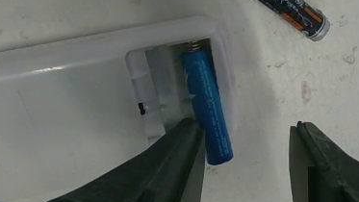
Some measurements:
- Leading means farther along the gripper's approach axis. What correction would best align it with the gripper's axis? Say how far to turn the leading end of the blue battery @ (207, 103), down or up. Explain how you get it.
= Ends: upper (191, 44); lower (223, 163)
Axis, lower to upper (right, down, forward): (-0.27, -0.92, -0.27)
Fingers: (0.11, -0.81, 0.58)
Result: Turn it down by 55°
